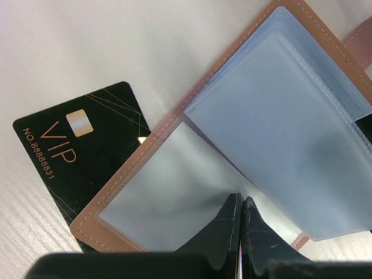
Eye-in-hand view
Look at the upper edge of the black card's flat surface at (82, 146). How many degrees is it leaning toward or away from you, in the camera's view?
Toward me by 4°.

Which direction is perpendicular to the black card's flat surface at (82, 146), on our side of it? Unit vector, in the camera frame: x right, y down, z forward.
[0.06, 0.03, -1.00]

